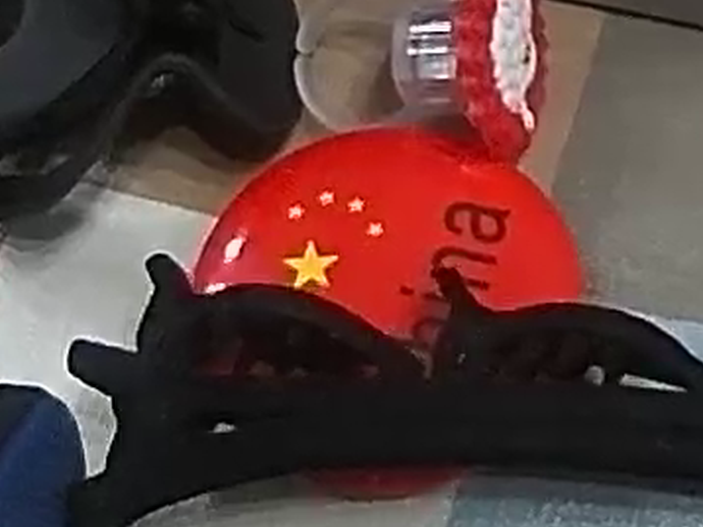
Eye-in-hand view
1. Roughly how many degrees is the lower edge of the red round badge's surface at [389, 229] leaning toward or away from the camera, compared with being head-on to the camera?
30° toward
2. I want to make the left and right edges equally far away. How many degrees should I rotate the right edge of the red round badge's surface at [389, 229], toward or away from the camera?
Turn it 6° away from the camera
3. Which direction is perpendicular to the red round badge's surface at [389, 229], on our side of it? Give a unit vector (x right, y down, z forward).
(-0.12, -0.47, -0.88)
